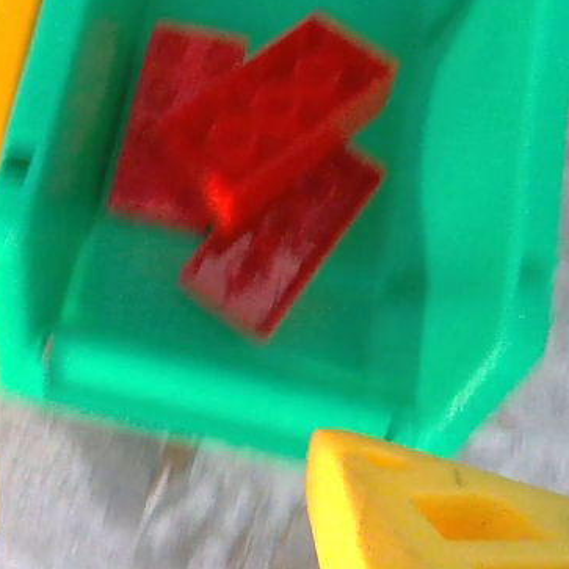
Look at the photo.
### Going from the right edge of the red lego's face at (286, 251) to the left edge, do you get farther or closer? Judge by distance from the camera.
Closer

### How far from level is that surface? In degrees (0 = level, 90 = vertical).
3°

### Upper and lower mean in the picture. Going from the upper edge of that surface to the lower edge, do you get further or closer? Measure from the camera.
Closer

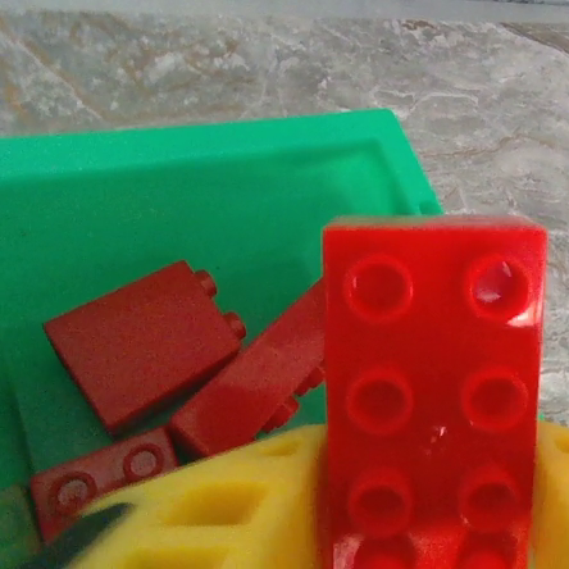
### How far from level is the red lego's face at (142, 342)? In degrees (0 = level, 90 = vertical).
2°

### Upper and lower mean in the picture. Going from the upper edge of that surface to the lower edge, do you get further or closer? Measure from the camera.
Closer

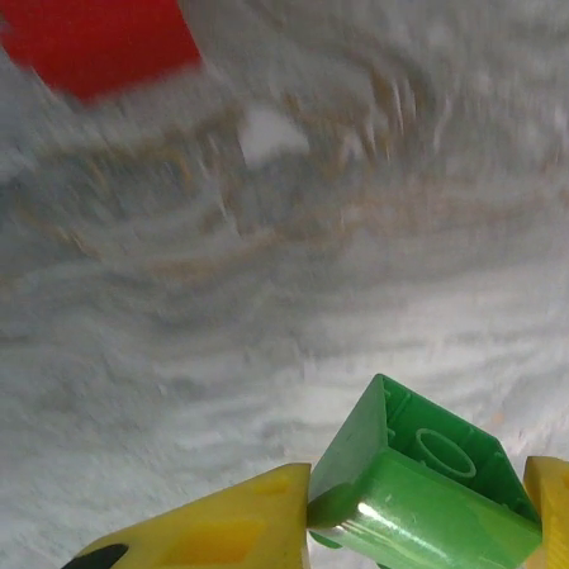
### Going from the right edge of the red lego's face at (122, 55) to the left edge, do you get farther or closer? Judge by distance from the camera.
Closer

